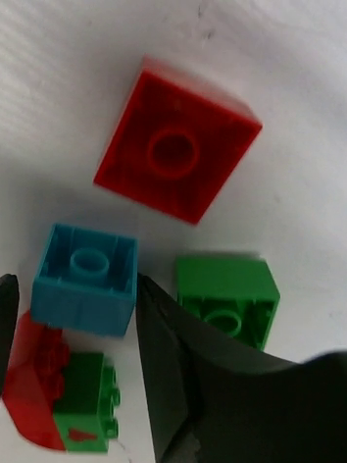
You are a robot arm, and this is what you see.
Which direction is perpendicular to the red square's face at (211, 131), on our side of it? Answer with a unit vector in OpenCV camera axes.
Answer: x=-0.03, y=0.59, z=-0.81
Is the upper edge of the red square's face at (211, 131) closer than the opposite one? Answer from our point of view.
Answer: yes
